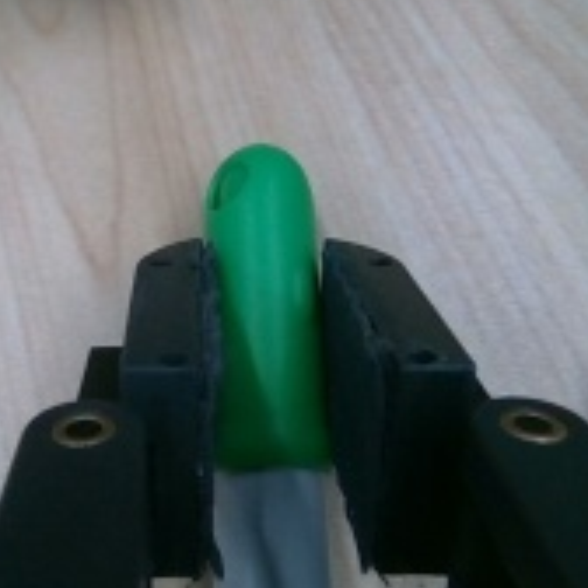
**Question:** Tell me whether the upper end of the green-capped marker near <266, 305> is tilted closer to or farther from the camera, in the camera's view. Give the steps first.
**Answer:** Ends: upper <256, 145>; lower <277, 469>
Axis, lower to upper (right, down, forward): [-0.07, -0.94, 0.35]
Result: farther

